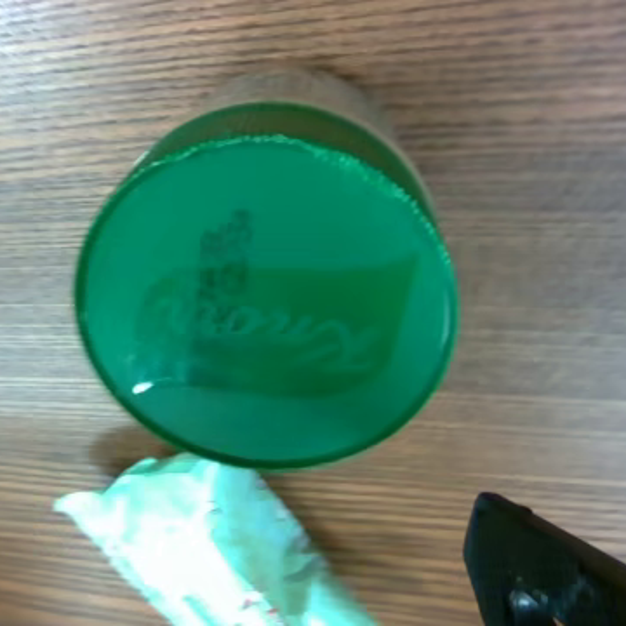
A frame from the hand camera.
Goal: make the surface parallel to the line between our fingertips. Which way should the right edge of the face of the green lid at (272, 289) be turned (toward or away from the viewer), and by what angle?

Turn it away from the viewer by 10°

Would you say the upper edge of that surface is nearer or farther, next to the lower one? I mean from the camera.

Nearer

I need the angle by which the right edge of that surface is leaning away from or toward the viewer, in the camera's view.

Toward by 4°

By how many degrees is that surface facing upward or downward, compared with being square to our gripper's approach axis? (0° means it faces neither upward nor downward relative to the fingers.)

Down by 3°

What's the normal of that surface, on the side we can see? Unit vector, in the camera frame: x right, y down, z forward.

x=0.00, y=0.46, z=-0.89

